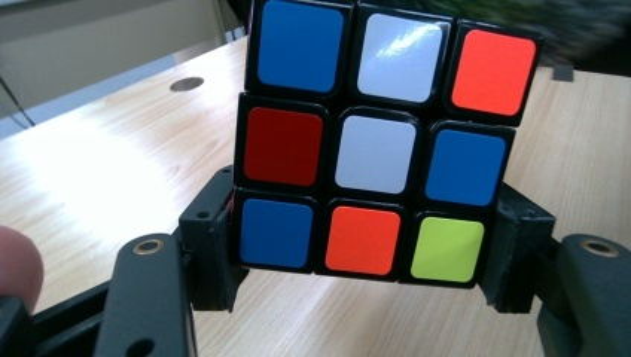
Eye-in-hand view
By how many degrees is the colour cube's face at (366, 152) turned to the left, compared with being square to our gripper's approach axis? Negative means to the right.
1
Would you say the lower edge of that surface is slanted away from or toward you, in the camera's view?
Away
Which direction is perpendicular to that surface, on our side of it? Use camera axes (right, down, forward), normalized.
(-0.02, 0.24, -0.97)
